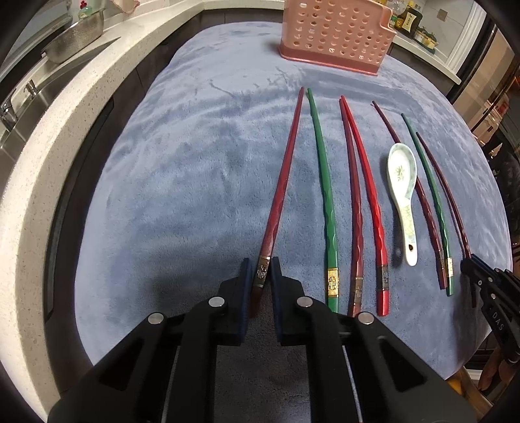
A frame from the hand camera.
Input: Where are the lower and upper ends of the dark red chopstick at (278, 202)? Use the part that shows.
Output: (249, 316) and (302, 87)
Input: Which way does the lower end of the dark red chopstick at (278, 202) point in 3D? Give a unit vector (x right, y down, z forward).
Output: x=-0.24, y=0.89, z=-0.39
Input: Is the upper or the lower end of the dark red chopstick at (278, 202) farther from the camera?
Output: Upper.
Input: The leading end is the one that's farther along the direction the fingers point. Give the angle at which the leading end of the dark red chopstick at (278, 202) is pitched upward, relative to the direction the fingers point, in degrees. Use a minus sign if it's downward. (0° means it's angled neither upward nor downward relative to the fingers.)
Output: 51
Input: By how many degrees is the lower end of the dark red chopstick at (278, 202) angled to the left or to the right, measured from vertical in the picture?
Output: Left by 13°.
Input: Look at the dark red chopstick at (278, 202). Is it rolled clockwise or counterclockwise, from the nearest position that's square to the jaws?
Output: CW.
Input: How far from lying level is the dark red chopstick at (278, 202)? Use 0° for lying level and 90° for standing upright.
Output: 1°.
